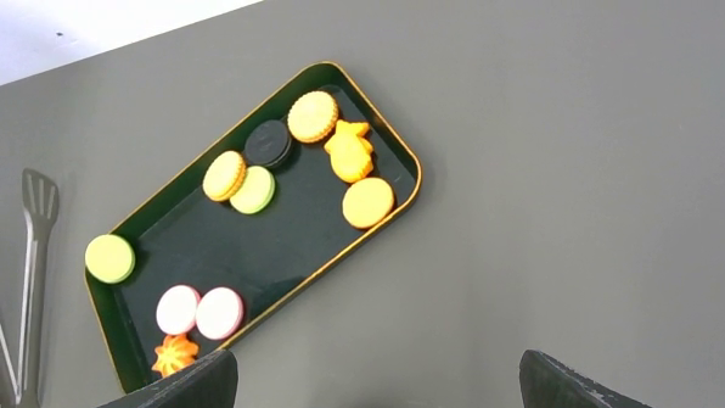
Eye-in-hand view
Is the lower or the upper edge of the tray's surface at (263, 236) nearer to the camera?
lower

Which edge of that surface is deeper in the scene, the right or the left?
left

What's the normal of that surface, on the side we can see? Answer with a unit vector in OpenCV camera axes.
[-0.38, -0.41, -0.83]

